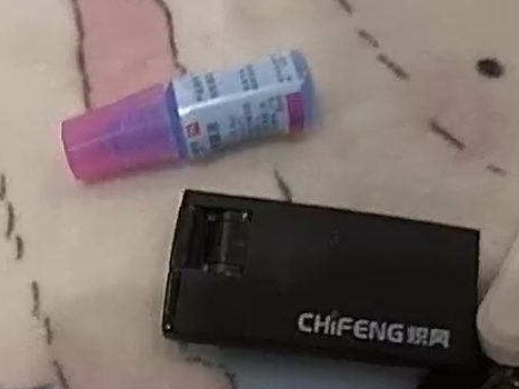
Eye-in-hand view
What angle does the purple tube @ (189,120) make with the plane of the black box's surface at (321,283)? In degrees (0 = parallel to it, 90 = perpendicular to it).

7°

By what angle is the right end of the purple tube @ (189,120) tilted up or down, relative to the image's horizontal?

Up by 16°

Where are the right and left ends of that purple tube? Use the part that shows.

(314,88) and (66,158)

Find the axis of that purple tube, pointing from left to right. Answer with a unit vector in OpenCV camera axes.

[0.97, -0.25, 0.00]

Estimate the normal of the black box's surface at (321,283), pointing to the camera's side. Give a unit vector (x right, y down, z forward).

[0.02, -0.39, -0.92]

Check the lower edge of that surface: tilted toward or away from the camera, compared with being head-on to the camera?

Toward

